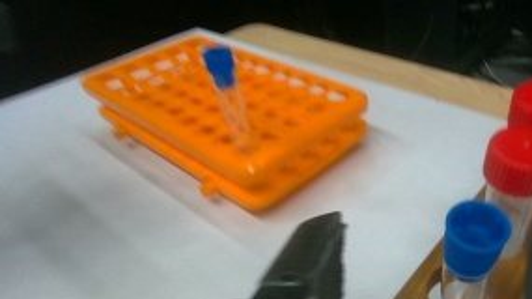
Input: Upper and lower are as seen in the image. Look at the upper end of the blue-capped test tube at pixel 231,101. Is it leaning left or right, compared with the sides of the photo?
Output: Left
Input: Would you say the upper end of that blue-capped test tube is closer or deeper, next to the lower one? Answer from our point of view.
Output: Closer
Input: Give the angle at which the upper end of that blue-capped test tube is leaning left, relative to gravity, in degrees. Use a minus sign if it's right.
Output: -3
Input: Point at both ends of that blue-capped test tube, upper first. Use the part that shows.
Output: 215,46 and 245,152
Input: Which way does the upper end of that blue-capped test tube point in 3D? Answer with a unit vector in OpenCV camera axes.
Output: (-0.18, -0.82, -0.55)
